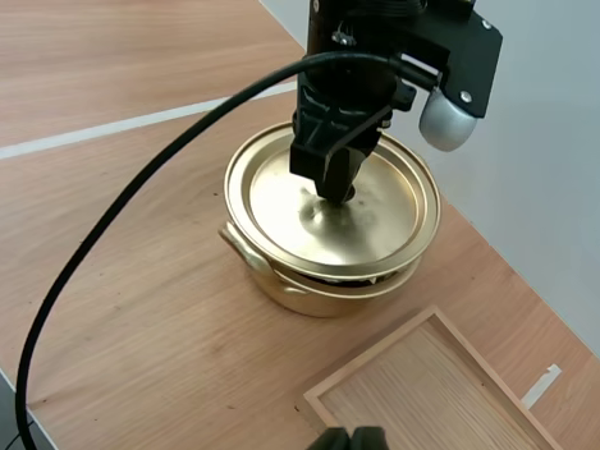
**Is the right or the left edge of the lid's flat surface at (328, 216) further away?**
right

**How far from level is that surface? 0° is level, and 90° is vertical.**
4°

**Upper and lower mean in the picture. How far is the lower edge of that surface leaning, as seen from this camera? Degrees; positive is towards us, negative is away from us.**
39

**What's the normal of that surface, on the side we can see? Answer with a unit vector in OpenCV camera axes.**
x=0.17, y=-0.60, z=-0.78

